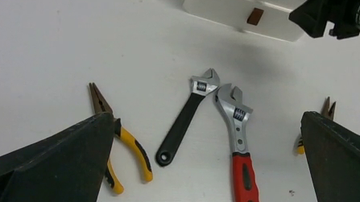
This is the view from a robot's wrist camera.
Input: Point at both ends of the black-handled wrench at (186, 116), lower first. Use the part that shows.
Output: (158, 165) and (212, 68)
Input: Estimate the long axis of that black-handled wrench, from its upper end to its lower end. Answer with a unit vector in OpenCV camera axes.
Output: x=-0.43, y=0.73, z=-0.53
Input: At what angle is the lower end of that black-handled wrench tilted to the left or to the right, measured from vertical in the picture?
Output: left by 29°
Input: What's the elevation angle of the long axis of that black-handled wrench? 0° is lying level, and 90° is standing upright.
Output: 0°
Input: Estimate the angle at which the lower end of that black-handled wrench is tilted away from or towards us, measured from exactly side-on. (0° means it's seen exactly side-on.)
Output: towards by 31°
